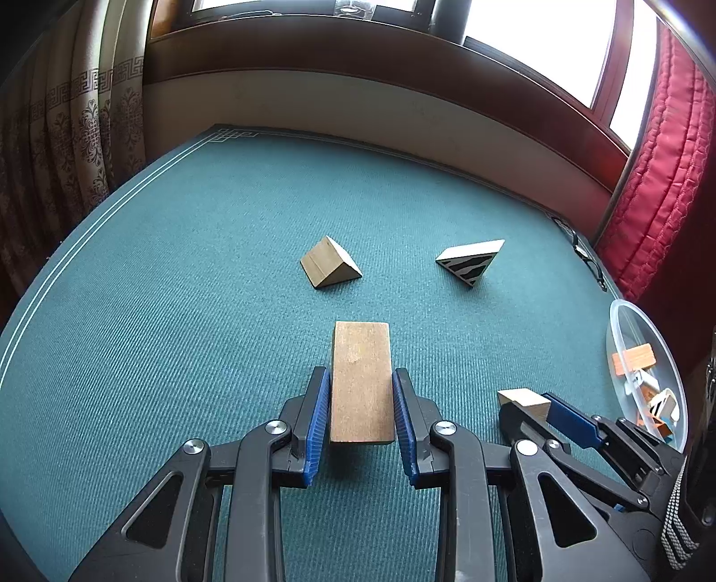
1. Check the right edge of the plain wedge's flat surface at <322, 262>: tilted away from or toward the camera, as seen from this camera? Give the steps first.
Normal (right, down, forward): x=-0.48, y=-0.31, z=-0.82
Result: toward the camera
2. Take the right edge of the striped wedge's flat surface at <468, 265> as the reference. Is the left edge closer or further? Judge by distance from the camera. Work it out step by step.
Normal (right, down, forward): x=-0.61, y=0.47, z=-0.64
Result: further
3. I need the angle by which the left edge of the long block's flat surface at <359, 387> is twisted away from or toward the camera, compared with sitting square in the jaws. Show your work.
Normal (right, down, forward): x=0.09, y=-0.63, z=-0.77
Line between the fingertips: x=1.00, y=0.01, z=0.01
Result: toward the camera by 4 degrees
